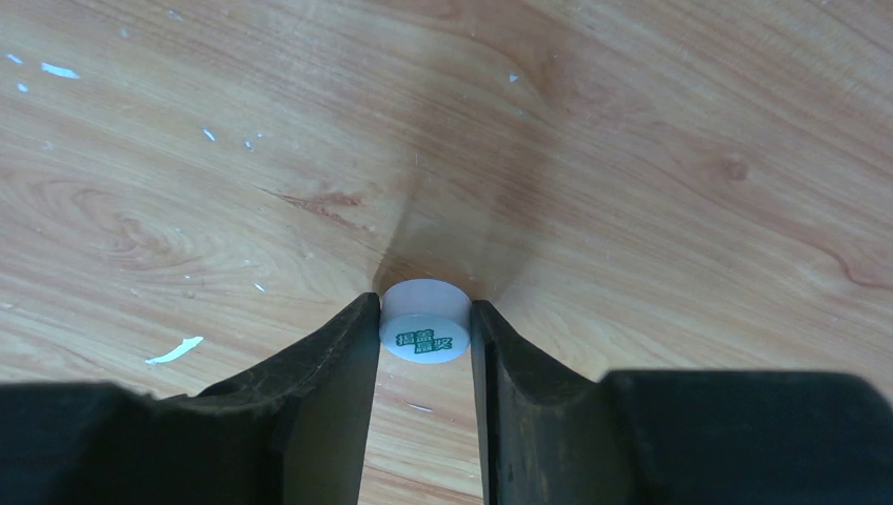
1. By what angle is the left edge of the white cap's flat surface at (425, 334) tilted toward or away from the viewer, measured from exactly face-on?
3° away
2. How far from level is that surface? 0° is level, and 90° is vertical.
5°
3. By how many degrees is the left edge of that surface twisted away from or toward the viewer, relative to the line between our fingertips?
0°
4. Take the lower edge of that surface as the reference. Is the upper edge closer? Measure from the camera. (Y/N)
Y
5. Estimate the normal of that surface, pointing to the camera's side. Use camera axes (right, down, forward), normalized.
x=-0.01, y=0.53, z=-0.85
